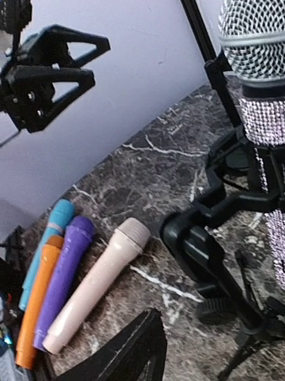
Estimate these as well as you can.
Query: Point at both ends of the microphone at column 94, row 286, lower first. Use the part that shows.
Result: column 47, row 350 and column 143, row 225
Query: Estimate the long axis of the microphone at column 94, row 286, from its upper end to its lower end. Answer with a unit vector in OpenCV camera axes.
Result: [-0.67, 0.72, -0.20]
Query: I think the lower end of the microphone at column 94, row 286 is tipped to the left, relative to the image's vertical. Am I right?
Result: yep
